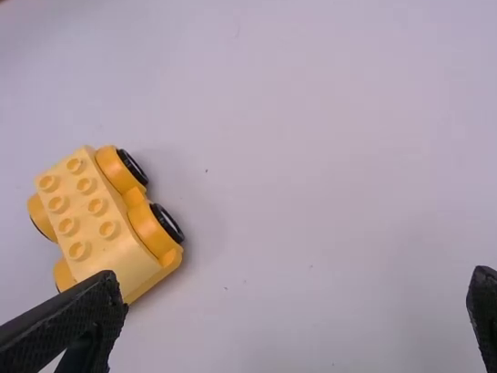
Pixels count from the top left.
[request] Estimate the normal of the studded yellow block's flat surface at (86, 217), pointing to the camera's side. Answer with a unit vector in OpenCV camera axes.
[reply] [-0.21, -0.44, -0.87]
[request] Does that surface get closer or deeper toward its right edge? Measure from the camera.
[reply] closer
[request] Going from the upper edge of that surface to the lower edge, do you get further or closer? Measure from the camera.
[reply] closer
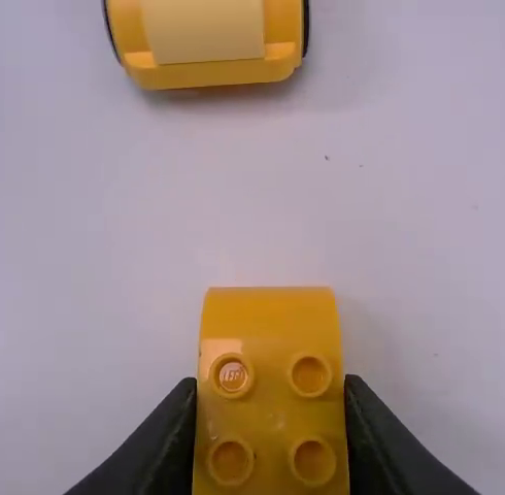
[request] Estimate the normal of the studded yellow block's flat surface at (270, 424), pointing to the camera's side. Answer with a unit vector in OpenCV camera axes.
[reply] [-0.03, -0.33, -0.94]
